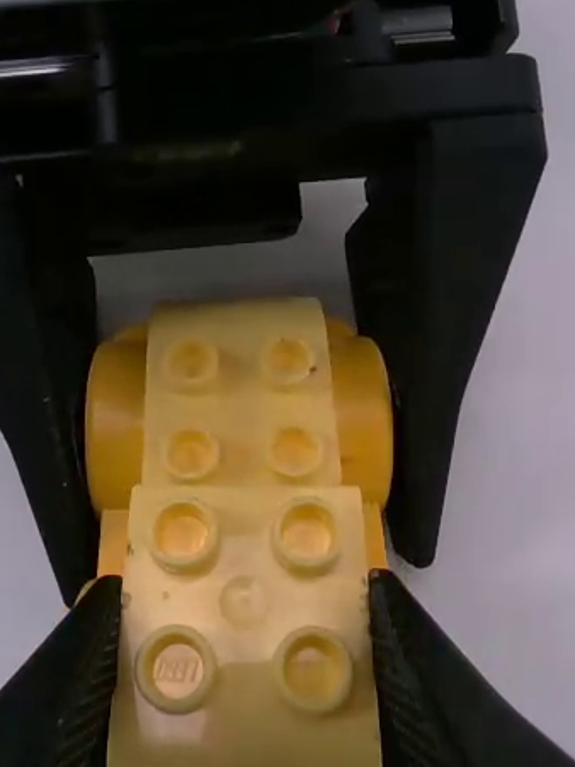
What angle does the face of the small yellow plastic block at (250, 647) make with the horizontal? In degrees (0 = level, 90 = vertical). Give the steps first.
Normal (right, down, forward): (0.03, -0.45, -0.89)
Up: (0.06, -0.48, -0.88)
Result: 2°
